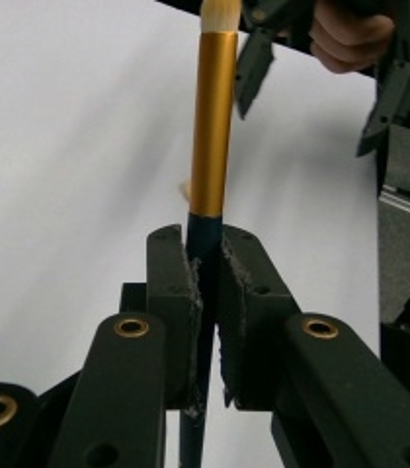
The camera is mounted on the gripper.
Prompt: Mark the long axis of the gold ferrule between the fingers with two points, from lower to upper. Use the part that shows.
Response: x=206, y=216 and x=219, y=31

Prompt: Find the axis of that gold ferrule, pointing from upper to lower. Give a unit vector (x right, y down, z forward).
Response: (-0.07, 0.98, 0.18)

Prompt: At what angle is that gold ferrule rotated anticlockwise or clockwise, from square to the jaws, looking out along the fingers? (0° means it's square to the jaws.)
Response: clockwise by 3 degrees

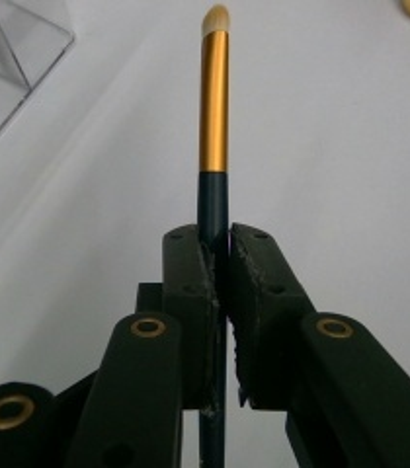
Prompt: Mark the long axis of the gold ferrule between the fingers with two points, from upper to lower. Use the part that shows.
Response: x=215, y=32 and x=213, y=170

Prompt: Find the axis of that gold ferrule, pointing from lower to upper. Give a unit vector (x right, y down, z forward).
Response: (0.02, -1.00, 0.05)

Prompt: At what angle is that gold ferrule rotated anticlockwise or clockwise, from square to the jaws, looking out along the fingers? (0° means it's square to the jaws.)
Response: clockwise by 2 degrees

